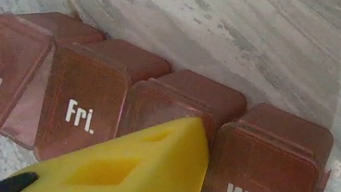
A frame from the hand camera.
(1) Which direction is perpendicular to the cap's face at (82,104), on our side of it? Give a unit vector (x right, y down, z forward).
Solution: (-0.53, 0.23, -0.81)
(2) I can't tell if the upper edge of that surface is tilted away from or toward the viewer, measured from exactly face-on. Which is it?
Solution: toward
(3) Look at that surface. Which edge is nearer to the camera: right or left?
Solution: right
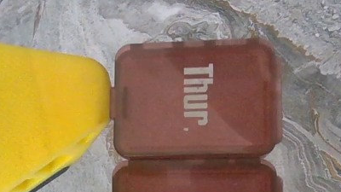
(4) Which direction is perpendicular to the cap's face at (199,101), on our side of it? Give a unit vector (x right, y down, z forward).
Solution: (-0.18, -0.33, -0.93)
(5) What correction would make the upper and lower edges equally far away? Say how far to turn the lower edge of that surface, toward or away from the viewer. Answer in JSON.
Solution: {"turn": "away", "degrees": 19}
